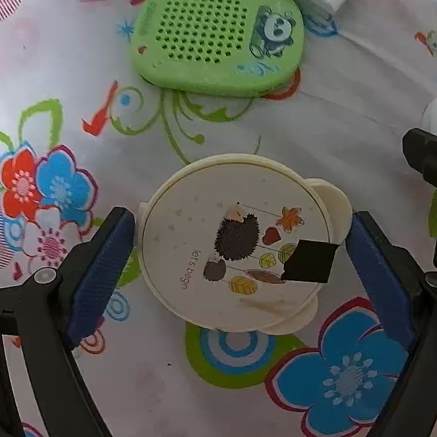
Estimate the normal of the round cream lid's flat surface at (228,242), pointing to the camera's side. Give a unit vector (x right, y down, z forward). x=-0.05, y=0.29, z=-0.96
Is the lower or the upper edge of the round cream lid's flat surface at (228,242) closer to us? upper
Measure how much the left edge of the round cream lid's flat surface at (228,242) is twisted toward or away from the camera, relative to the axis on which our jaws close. 0°
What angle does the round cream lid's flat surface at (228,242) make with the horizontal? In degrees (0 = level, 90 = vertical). 15°
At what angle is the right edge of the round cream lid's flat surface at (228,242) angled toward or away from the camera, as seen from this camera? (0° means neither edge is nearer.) toward by 1°
